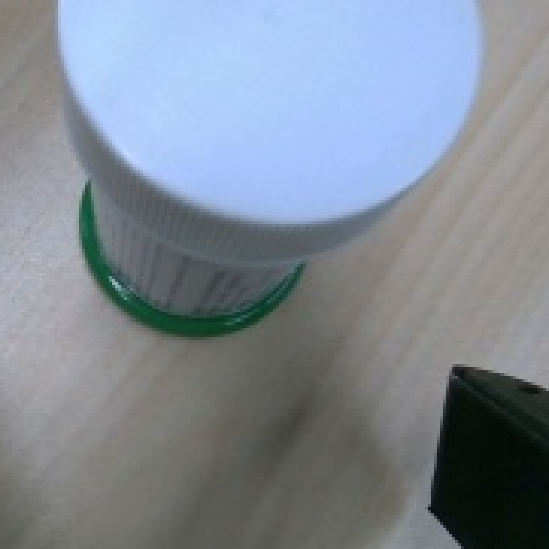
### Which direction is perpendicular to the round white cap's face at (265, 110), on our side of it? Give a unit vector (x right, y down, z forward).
x=0.26, y=-0.23, z=-0.94

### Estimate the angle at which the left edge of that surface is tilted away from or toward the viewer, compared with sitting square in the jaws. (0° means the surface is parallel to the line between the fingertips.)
toward the viewer by 3°

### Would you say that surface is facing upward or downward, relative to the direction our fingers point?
upward

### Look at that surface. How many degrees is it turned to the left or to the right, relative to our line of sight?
to the right by 15°

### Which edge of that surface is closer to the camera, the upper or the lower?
the lower edge

